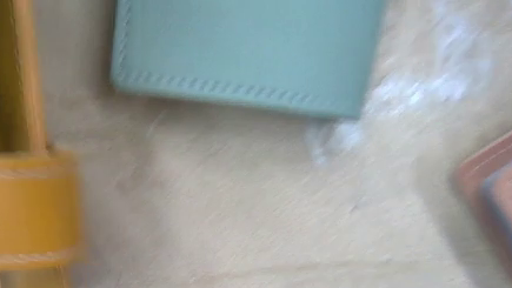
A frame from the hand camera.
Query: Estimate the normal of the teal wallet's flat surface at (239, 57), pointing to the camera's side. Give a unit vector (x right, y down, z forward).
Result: [0.21, 0.03, -0.98]
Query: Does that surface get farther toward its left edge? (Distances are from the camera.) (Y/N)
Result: N
